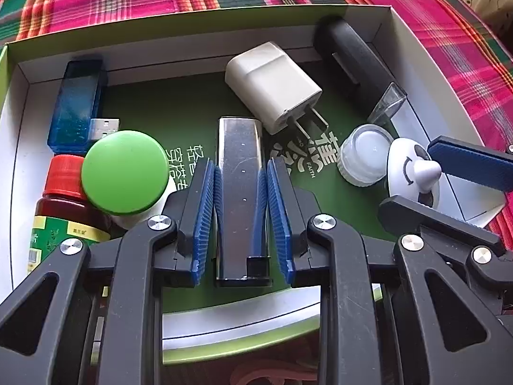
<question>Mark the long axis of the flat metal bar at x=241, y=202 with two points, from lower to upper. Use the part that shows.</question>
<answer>x=241, y=287 and x=240, y=117</answer>
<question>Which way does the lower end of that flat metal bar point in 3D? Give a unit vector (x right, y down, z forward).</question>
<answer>(0.03, 0.95, -0.31)</answer>
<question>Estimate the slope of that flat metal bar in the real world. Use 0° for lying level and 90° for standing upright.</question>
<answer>0°.</answer>
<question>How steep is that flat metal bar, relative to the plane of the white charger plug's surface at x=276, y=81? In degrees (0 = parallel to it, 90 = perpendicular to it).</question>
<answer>3°.</answer>
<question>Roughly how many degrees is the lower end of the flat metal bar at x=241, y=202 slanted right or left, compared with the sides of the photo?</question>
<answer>0°.</answer>
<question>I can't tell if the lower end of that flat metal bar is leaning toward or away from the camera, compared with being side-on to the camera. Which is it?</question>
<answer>Toward.</answer>
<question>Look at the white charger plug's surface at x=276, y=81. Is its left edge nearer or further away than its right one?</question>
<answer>Nearer.</answer>
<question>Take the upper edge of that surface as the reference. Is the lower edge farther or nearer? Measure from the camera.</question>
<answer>Nearer.</answer>
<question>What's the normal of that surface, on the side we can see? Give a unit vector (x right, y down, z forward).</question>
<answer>(0.20, -0.27, -0.94)</answer>
